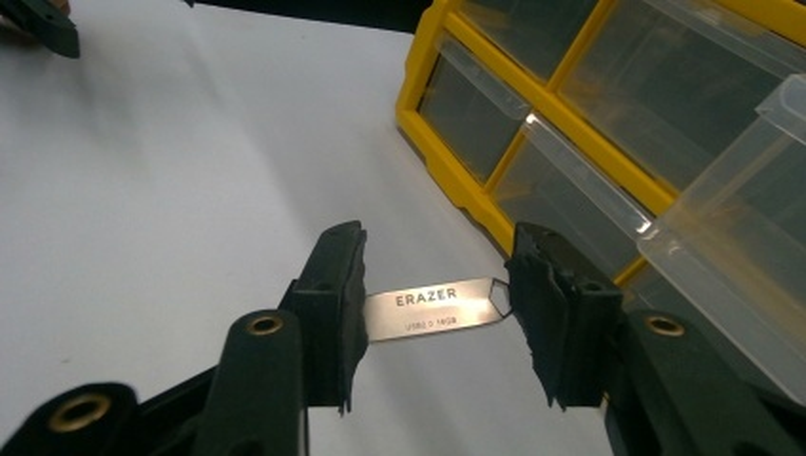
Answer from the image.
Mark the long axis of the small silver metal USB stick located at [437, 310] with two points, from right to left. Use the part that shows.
[509, 299] and [365, 321]
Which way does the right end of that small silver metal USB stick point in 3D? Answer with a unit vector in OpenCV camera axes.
x=0.99, y=-0.16, z=0.00
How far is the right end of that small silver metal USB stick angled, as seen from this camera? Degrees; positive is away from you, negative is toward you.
3
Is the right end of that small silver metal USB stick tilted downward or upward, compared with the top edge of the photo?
up
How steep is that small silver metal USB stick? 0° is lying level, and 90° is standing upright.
26°
